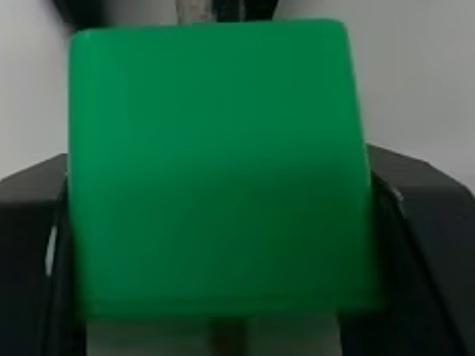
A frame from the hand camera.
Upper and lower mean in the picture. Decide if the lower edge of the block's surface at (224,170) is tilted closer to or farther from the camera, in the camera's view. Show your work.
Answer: Normal (right, down, forward): [0.06, -0.28, -0.96]
Result: closer
